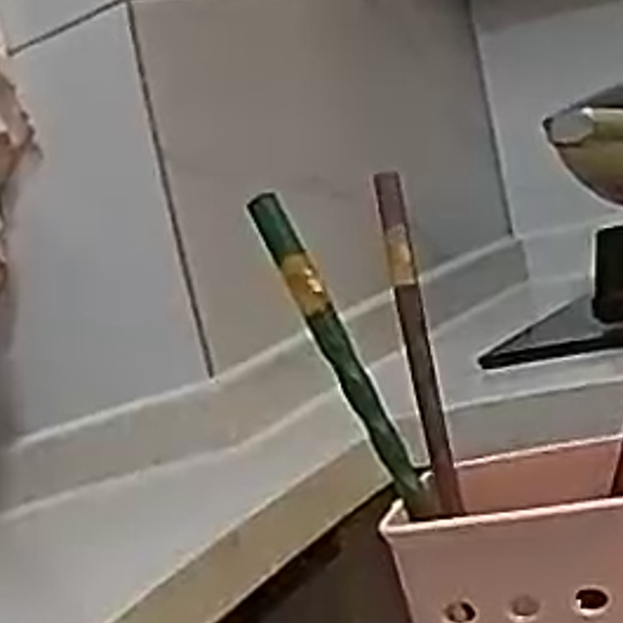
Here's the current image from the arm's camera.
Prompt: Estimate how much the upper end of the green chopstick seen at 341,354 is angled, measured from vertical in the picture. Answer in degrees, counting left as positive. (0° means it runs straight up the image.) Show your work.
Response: Ends: upper 257,193; lower 428,516
Result: 28

